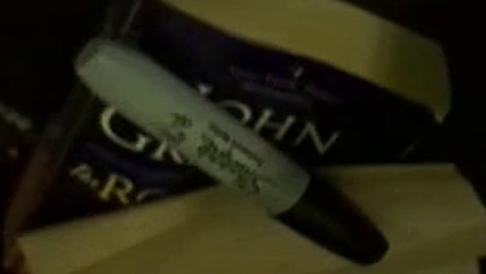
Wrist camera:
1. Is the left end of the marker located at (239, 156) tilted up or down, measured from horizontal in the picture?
Up
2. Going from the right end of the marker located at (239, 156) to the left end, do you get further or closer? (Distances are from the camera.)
Closer
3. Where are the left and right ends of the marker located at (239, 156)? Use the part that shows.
(82, 49) and (382, 255)
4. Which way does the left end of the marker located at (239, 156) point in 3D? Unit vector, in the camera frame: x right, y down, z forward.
x=-0.71, y=-0.51, z=-0.50
